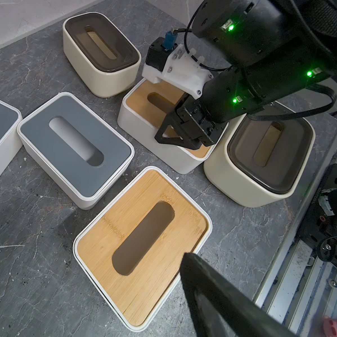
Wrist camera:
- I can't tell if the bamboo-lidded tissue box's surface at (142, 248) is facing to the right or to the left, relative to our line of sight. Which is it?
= To the right.
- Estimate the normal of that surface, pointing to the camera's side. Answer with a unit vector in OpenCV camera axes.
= [0.41, -0.43, -0.80]
